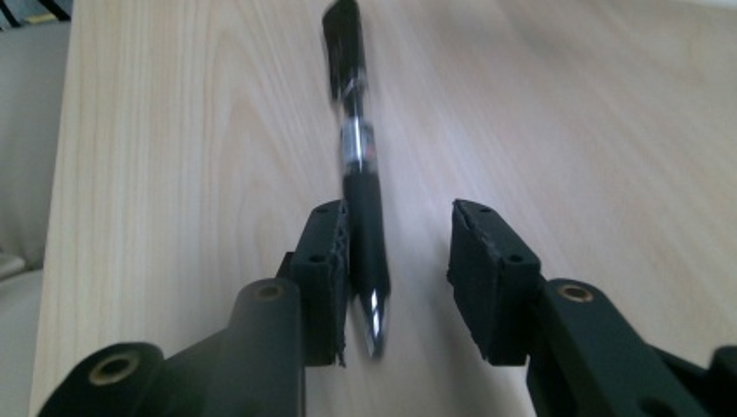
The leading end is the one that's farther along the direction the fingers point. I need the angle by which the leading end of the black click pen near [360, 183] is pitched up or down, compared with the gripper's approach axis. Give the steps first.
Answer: Ends: upper [340, 0]; lower [380, 356]
Axis, lower to upper (right, down, forward): [-0.11, -0.90, 0.42]
Fingers: [-0.01, -0.31, 0.95]
Result: 47° up.
